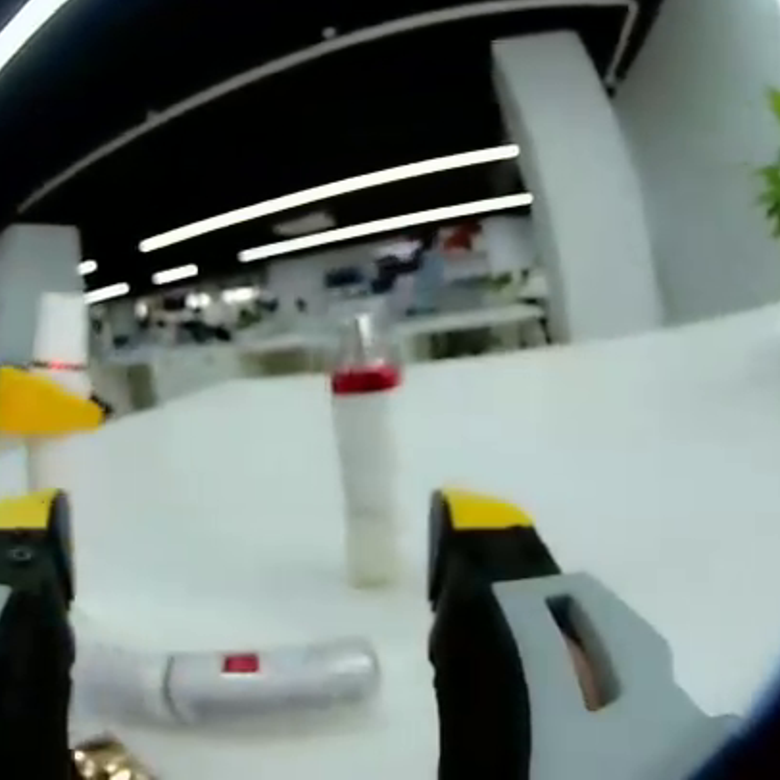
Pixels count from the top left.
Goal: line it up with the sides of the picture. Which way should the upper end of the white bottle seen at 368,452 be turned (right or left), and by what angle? turn it 4° right
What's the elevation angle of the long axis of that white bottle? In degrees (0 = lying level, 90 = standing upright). 86°
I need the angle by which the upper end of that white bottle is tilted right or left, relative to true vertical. 1° right
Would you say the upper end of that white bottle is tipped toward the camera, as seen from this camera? yes
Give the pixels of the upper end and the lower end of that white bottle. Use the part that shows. 355,316 and 372,587
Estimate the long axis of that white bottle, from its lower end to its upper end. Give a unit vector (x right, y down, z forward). (-0.10, -0.99, -0.14)
